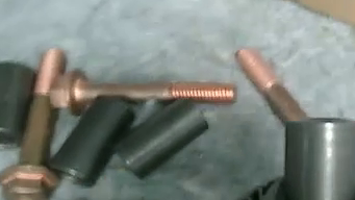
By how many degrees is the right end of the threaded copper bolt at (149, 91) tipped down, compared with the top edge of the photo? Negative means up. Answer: 0
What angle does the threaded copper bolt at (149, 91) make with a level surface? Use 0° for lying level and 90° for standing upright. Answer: 4 degrees
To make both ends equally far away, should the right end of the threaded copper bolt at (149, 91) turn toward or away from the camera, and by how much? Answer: turn it away from the camera by 12 degrees
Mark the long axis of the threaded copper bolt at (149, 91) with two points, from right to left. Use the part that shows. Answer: (235, 91) and (50, 91)
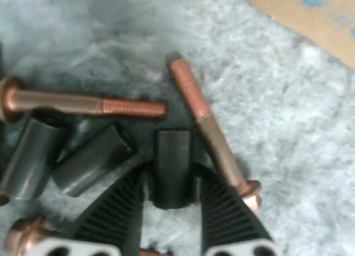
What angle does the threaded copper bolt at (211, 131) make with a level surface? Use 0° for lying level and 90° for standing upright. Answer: 1 degree
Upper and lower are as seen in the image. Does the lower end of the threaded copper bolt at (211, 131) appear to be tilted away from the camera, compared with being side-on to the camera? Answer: yes
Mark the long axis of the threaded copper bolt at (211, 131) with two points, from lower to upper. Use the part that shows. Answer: (253, 211) and (172, 57)
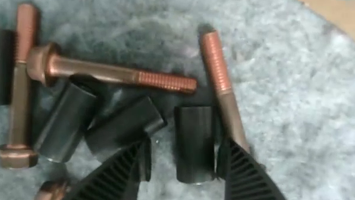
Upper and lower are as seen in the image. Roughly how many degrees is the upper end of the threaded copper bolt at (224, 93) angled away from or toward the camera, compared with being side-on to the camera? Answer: toward the camera by 4 degrees
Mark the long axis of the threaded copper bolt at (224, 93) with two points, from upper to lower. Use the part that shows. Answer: (207, 33) and (242, 154)
